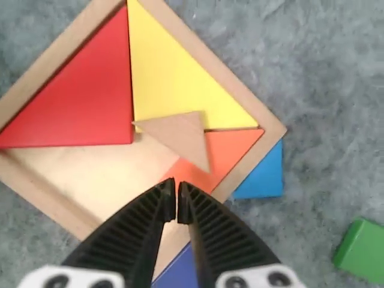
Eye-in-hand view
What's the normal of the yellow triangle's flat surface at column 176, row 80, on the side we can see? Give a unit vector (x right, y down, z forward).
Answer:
x=0.15, y=0.11, z=-0.98
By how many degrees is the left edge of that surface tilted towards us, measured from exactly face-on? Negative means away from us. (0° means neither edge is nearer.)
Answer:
6
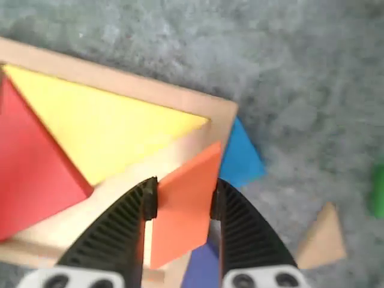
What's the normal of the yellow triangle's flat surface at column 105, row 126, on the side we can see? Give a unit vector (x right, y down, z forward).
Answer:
x=-0.02, y=0.32, z=-0.95
